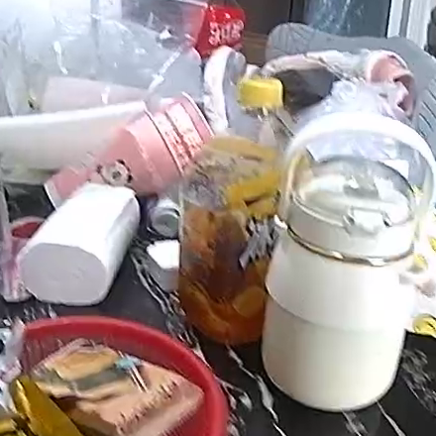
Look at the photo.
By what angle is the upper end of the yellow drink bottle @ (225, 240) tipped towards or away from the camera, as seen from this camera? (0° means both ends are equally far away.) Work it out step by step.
Ends: upper (238, 136); lower (213, 344)
Axis, lower to upper (right, down, forward): x=0.10, y=-0.93, z=-0.36
Result: 24° towards the camera.
